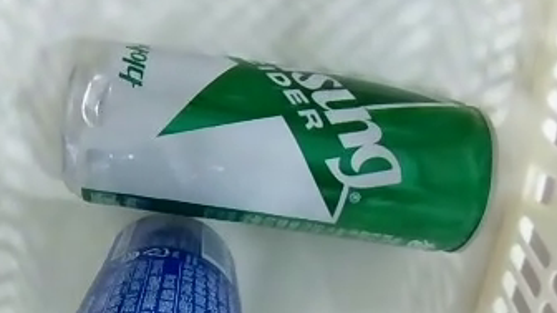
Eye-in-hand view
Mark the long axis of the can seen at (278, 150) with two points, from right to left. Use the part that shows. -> (491, 192) and (64, 116)
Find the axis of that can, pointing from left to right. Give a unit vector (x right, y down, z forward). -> x=0.97, y=0.17, z=0.16
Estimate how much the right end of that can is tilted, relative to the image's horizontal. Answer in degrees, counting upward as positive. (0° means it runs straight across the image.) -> -10
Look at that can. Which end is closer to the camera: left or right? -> the left end
